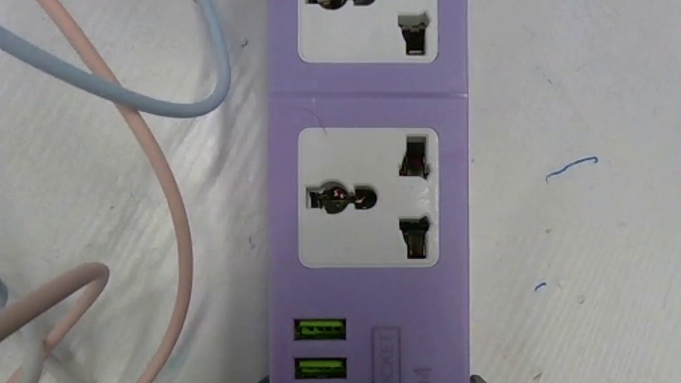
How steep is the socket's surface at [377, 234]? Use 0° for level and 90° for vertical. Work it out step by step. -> Normal (right, down, forward): (-0.11, -0.17, -0.98)
Up: (0.21, -0.18, -0.96)
Result: 18°
